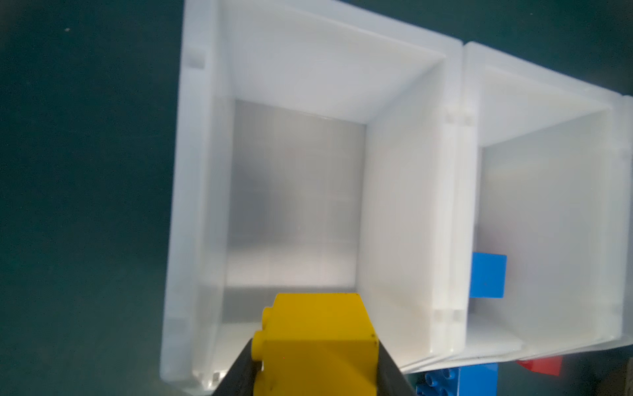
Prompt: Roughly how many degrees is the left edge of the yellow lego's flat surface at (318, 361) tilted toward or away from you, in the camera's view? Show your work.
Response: Normal (right, down, forward): [0.10, -0.12, -0.99]
Result: toward by 7°

